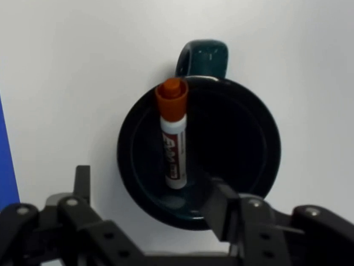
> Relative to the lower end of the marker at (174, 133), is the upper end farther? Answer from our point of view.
No.
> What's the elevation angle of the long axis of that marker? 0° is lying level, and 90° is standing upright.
44 degrees.
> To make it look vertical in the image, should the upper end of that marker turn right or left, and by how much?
Turn it 2 degrees right.
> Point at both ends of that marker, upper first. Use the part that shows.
(171, 77) and (176, 189)
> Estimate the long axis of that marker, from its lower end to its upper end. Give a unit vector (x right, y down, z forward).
[-0.03, -0.67, -0.74]
